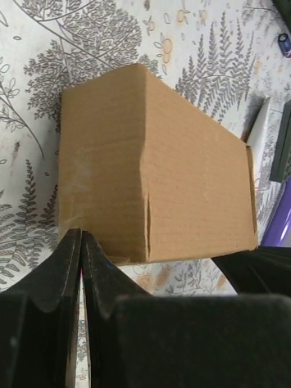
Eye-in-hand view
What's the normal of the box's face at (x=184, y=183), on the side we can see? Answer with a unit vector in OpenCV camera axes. x=0.86, y=-0.02, z=-0.51
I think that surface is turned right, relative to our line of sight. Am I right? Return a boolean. True
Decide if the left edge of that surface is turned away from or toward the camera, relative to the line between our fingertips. Toward.
